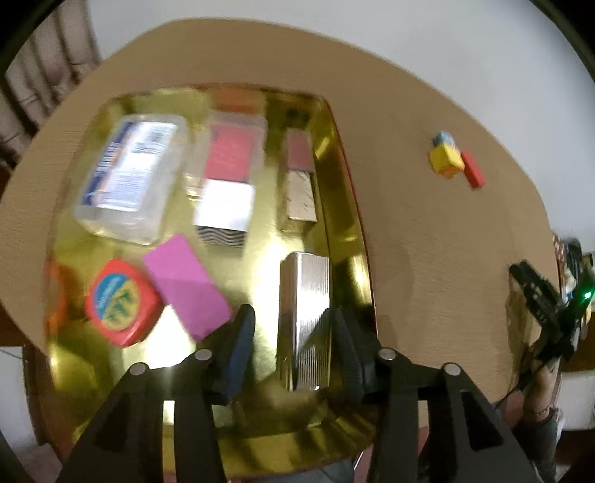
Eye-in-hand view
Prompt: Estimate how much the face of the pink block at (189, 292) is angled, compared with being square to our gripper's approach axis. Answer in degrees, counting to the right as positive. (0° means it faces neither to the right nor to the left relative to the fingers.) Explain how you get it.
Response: Normal (right, down, forward): [0.24, -0.26, -0.93]
Fingers: [-0.01, -0.22, 0.98]
Result: 15

